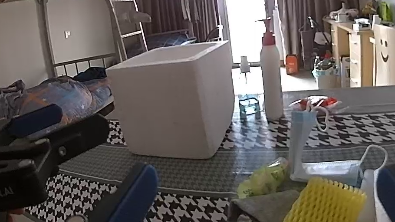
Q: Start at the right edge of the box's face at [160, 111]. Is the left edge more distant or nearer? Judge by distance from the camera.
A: more distant
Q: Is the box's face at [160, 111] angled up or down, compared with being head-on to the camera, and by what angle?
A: 27° down
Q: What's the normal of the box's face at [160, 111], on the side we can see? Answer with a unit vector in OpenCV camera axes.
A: [-0.36, 0.40, -0.84]
